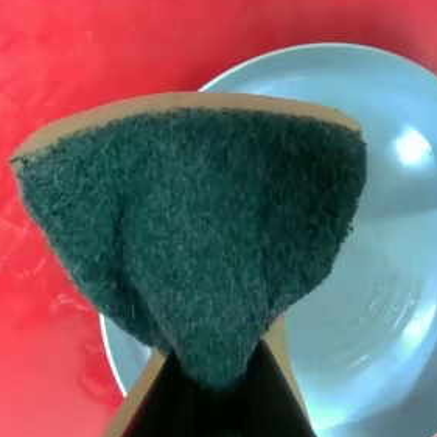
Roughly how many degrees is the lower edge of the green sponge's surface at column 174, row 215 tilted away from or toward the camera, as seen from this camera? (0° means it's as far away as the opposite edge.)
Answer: Away from the camera by 5°
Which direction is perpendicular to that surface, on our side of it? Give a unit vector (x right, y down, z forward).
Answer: (0.05, 0.09, -1.00)
